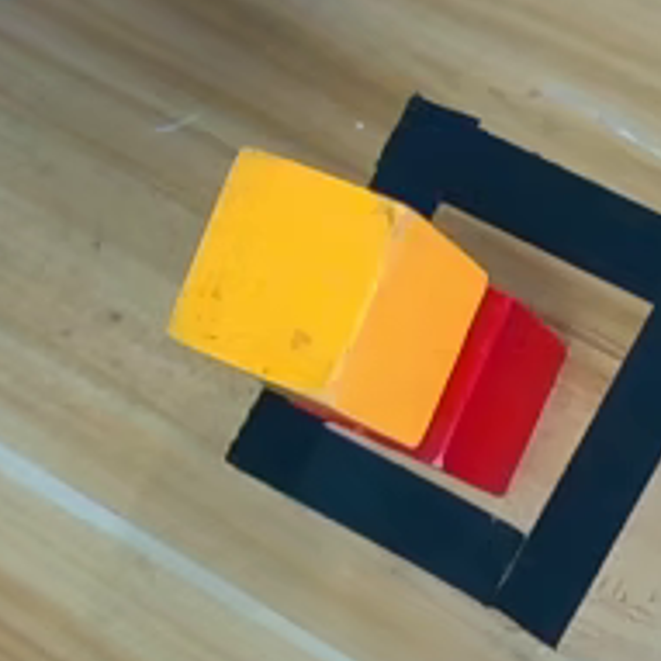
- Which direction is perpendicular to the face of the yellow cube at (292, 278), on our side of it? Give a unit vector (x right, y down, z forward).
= (-0.47, -0.27, -0.84)
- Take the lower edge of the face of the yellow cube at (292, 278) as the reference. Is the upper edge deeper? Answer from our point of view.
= yep
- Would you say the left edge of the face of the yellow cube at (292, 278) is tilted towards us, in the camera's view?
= nope
